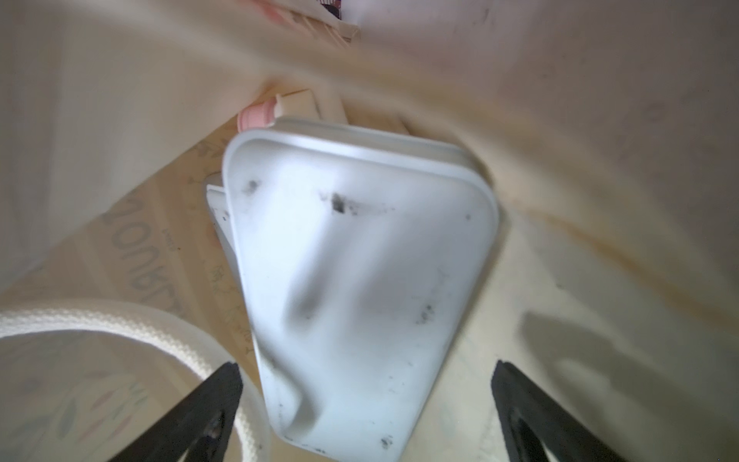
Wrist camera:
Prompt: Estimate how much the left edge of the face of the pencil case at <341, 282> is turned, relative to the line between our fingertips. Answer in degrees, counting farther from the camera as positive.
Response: 10

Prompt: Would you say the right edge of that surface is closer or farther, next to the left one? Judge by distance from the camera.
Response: Closer

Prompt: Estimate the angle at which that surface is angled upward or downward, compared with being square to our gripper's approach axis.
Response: Downward by 3 degrees

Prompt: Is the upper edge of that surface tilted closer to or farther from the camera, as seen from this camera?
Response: Closer to the camera

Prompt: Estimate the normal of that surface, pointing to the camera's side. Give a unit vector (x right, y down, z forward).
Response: (-0.18, 0.49, -0.85)

